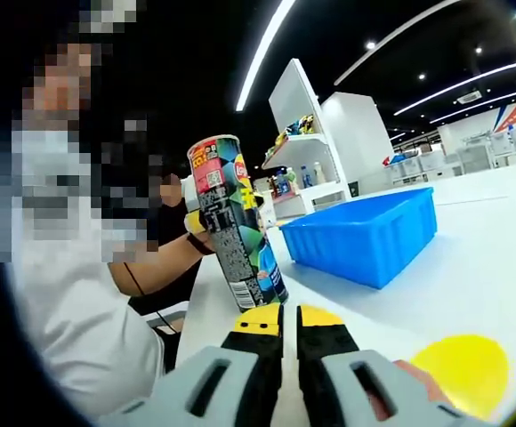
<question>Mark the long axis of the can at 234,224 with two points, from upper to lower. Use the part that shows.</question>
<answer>212,137 and 265,309</answer>
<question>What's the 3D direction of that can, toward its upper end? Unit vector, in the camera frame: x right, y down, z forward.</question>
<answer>(-0.29, -0.96, 0.01)</answer>
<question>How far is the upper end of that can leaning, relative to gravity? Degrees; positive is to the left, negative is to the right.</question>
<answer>-1</answer>
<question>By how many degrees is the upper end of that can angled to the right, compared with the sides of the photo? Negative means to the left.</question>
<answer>-17</answer>
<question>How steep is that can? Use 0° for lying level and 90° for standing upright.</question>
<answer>89°.</answer>
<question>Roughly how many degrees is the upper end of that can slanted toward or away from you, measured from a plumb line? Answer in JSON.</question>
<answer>{"direction": "none", "degrees": 0}</answer>
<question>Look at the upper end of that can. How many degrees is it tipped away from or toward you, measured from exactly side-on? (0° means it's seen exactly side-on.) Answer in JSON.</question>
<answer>{"direction": "toward", "degrees": 1}</answer>
